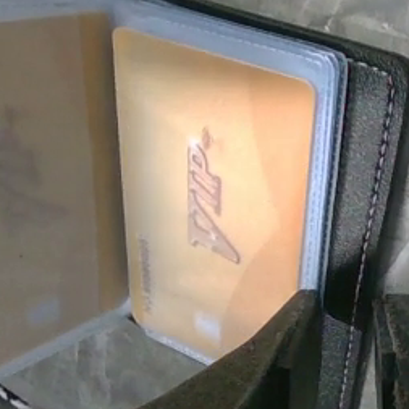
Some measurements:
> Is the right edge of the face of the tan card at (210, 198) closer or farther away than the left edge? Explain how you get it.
Normal (right, down, forward): (-0.64, 0.37, -0.67)
Result: Closer.
